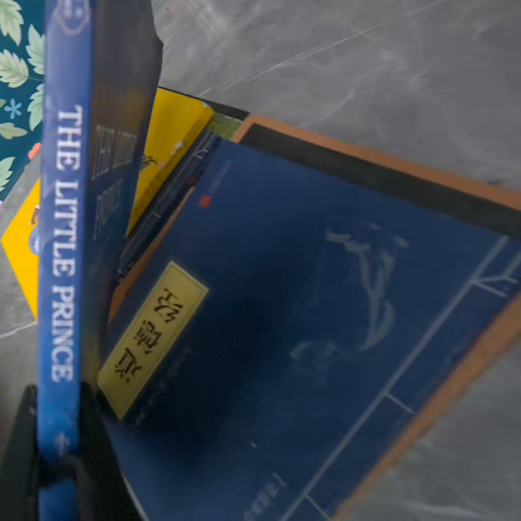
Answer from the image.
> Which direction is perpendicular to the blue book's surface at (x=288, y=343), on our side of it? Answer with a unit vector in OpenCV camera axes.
(-0.34, -0.30, -0.89)
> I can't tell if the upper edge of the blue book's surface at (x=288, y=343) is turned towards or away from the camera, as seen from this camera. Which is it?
away
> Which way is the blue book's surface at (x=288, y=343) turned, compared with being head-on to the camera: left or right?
left
